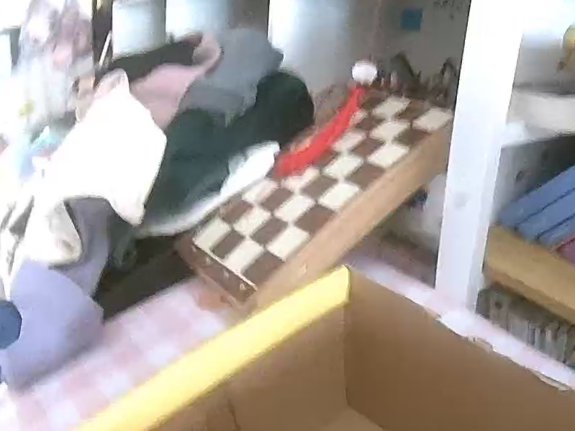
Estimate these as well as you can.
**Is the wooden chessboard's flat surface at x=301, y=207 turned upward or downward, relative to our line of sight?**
up

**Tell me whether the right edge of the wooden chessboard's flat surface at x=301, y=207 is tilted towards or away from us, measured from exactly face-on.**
towards

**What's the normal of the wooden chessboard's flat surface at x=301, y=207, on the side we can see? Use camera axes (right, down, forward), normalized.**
(-0.41, -0.70, -0.59)

